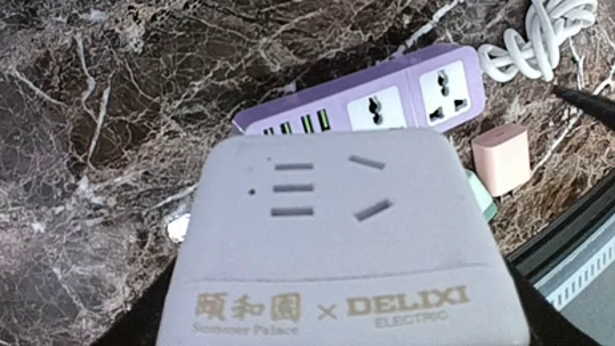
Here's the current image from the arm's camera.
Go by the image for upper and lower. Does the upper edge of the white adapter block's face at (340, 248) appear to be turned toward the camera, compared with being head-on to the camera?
No
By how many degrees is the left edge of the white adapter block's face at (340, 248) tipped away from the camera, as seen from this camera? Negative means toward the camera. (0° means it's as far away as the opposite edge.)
1
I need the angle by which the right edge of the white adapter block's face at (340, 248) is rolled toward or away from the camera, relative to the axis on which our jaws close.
0°
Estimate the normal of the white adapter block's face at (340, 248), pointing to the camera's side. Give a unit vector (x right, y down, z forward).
(-0.05, -0.73, -0.68)
